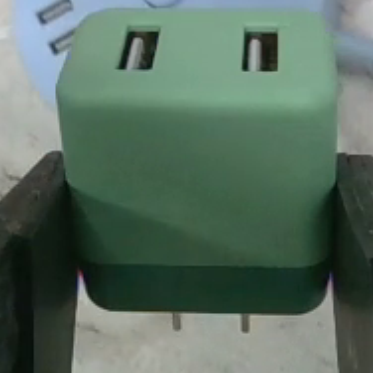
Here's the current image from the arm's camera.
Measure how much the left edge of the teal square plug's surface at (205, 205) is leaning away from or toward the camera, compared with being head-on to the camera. Away from the camera by 4°
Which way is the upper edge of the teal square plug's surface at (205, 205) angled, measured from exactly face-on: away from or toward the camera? Toward the camera
